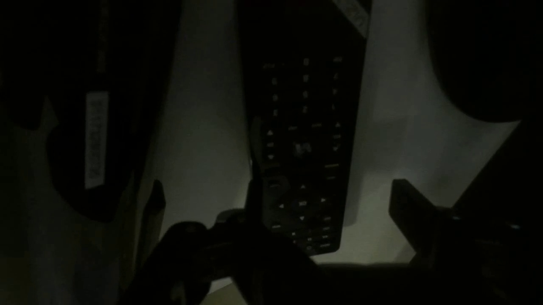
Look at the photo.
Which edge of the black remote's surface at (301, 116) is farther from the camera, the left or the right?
right
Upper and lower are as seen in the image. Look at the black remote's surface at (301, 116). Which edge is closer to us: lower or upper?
upper
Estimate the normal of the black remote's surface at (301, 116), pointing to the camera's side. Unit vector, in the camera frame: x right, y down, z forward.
[0.19, 0.53, -0.83]
